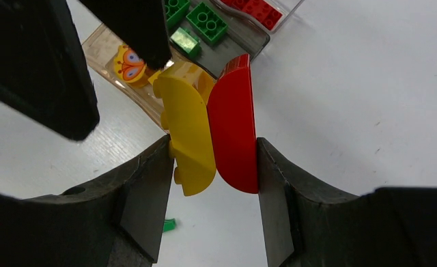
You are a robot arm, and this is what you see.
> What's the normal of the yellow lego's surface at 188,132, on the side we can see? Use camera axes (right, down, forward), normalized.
x=-0.09, y=0.44, z=-0.89
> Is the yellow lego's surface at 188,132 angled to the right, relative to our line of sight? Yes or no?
No.
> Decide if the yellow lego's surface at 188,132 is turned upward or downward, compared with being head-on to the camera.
Down.
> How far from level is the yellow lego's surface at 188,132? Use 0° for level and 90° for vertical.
28 degrees.
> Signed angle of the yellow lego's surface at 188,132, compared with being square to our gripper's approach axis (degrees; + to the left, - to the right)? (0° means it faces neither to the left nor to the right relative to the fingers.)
4
